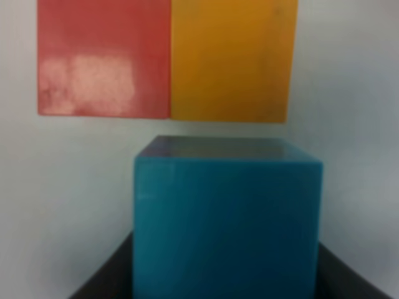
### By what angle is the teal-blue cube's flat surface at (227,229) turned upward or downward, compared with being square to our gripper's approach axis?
Upward by 11 degrees.

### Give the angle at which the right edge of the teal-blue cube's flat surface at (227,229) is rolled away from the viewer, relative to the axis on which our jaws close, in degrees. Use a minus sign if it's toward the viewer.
0

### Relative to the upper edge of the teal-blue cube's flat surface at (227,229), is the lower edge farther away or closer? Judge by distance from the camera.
Farther away.

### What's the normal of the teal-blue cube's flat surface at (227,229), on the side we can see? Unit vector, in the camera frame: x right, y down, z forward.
x=0.03, y=0.20, z=-0.98

